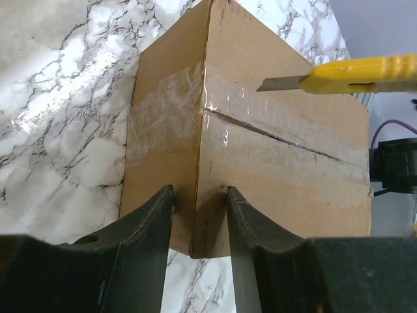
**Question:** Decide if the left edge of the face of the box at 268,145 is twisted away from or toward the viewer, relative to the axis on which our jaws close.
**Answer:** toward

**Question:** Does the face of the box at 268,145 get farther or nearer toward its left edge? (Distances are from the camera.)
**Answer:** nearer

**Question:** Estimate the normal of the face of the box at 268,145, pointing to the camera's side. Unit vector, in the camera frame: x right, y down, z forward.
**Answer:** (0.65, -0.06, -0.76)

